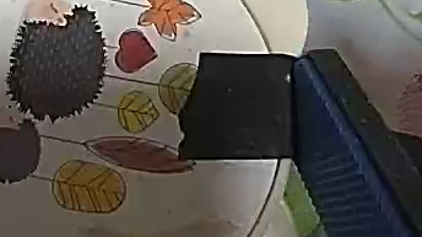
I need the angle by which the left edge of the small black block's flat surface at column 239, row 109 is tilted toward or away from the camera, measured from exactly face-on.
15° toward
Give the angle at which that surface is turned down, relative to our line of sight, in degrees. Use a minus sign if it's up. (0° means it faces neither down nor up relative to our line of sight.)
-15
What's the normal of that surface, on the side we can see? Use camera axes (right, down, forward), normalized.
(0.22, -0.24, -0.95)
